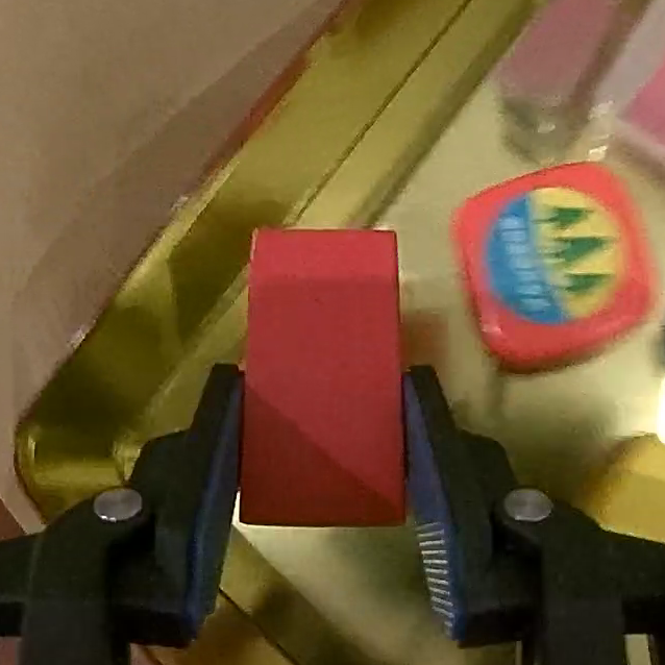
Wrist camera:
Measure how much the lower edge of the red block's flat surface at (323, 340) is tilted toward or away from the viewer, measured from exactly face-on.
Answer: Toward by 22°
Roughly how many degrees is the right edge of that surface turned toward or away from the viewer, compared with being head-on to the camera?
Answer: Away by 2°
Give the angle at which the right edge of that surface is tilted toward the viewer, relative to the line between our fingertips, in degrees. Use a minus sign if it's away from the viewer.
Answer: -1
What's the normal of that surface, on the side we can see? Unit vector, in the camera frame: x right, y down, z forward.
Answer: x=0.04, y=-0.39, z=-0.92
